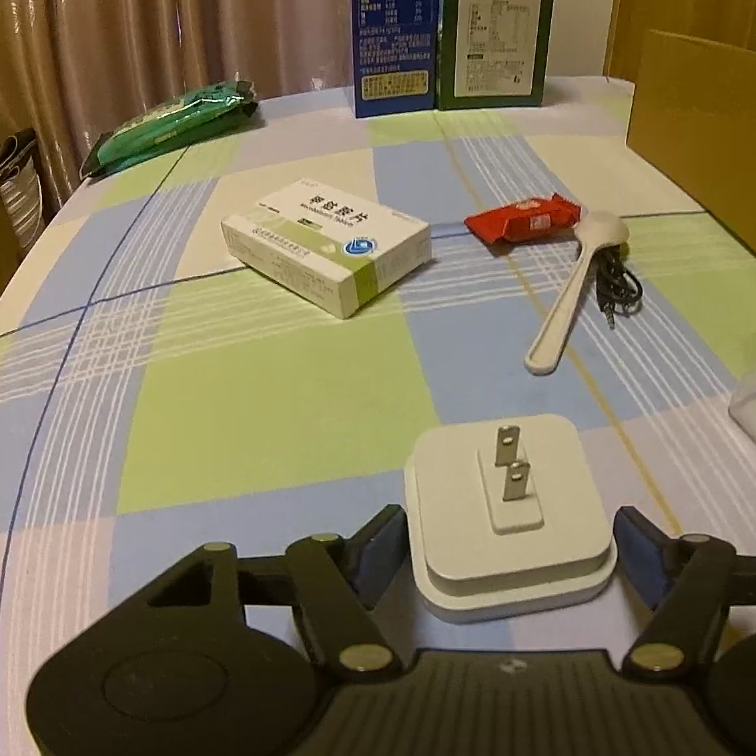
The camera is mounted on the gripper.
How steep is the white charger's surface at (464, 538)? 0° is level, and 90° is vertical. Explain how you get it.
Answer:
Normal (right, down, forward): (-0.15, -0.68, -0.72)
Up: (-0.12, -0.69, -0.72)
Result: 2°
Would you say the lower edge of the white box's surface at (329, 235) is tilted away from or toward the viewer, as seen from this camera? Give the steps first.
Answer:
Normal (right, down, forward): (-0.11, -0.67, -0.73)
Result: Toward
